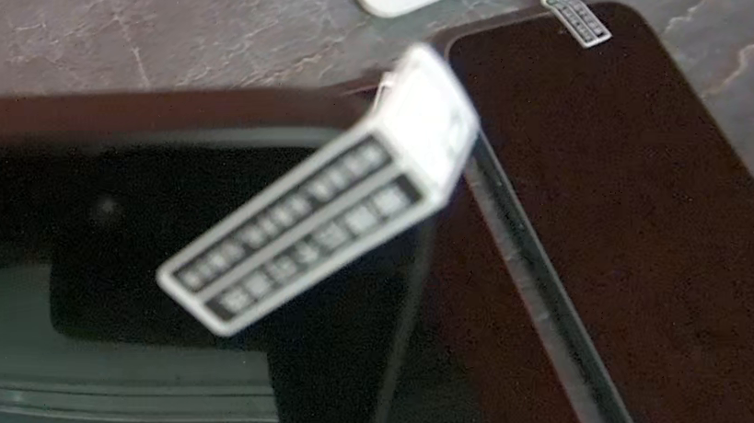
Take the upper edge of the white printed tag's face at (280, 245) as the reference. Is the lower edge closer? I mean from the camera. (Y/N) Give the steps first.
Normal (right, down, forward): [0.28, 0.64, -0.71]
Result: N
